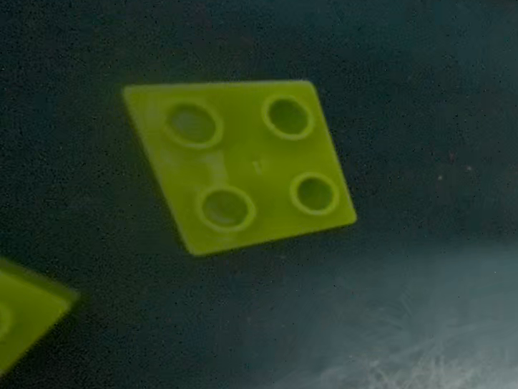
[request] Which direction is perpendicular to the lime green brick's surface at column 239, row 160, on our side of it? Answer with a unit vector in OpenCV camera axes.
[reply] (0.09, 0.02, -1.00)
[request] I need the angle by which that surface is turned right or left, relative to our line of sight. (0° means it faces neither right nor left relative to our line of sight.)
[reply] 4 degrees right
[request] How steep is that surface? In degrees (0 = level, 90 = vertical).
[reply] 4 degrees
